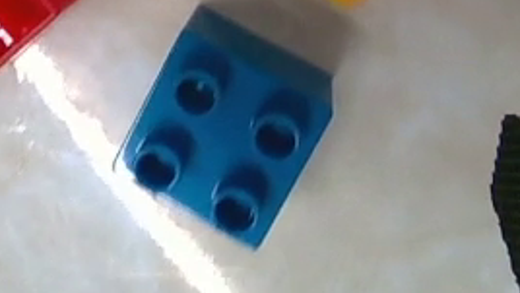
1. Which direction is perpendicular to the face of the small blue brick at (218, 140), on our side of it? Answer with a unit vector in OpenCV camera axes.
x=-0.05, y=0.41, z=-0.91
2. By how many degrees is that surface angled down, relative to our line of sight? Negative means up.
24
